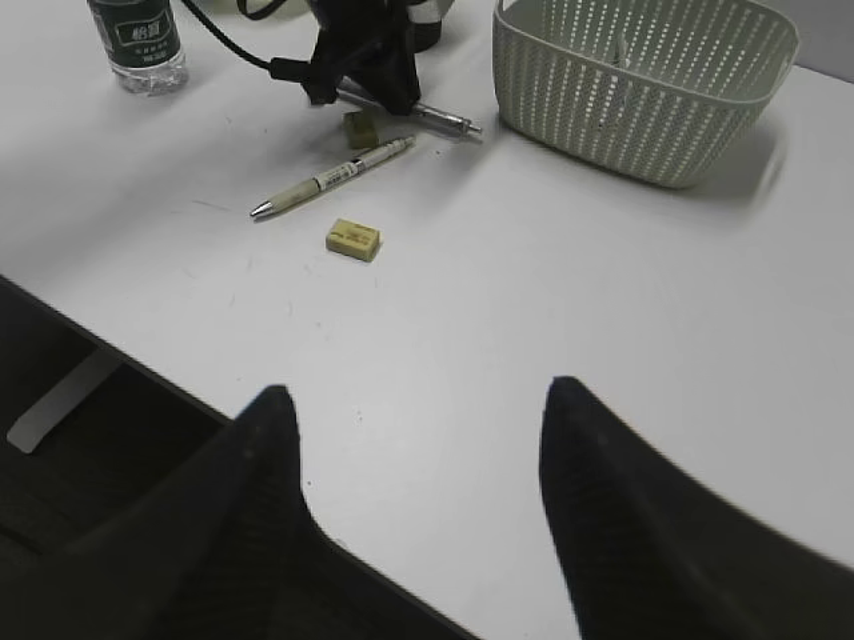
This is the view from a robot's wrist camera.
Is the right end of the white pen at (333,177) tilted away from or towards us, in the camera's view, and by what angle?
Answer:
23 deg away from us
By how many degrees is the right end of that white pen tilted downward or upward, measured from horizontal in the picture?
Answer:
26 deg upward
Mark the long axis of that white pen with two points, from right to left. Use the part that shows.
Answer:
(414,137) and (251,217)
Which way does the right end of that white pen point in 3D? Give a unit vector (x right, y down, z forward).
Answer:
x=0.77, y=-0.50, z=0.40
